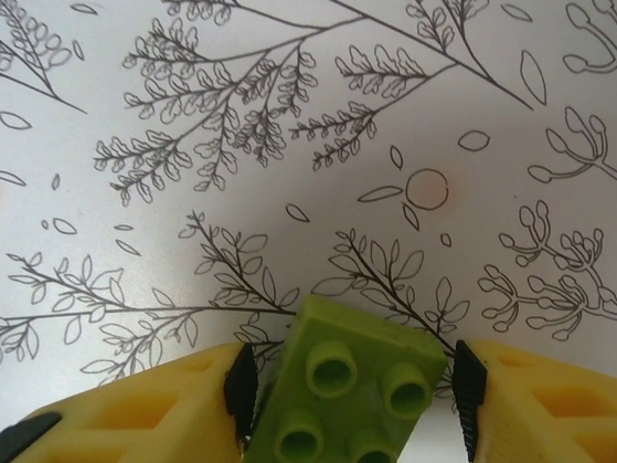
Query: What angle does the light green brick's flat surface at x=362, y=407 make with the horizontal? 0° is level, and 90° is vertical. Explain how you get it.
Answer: Normal (right, down, forward): [-0.04, 0.27, -0.96]
Up: [-0.09, 0.24, -0.97]
Result: 3 degrees
